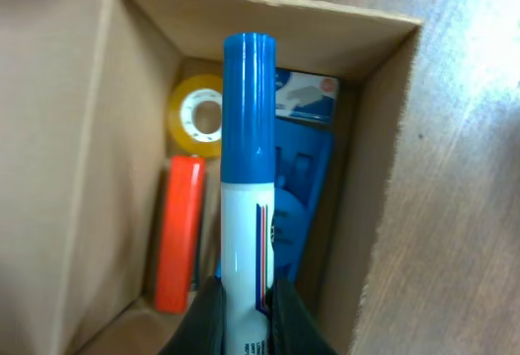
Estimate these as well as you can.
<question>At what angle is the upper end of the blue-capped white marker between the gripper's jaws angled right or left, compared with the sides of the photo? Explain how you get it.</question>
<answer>Ends: upper (247, 32); lower (246, 354)
Result: 0°</answer>
